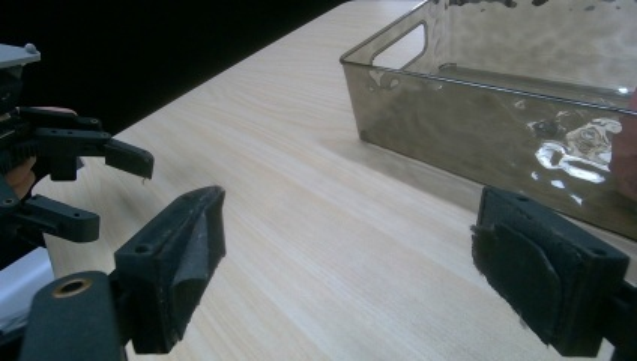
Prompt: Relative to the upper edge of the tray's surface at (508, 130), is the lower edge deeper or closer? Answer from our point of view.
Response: Deeper

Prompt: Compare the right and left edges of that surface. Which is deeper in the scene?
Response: The left edge

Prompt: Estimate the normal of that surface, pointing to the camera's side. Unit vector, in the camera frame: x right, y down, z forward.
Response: (-0.68, 0.64, -0.35)

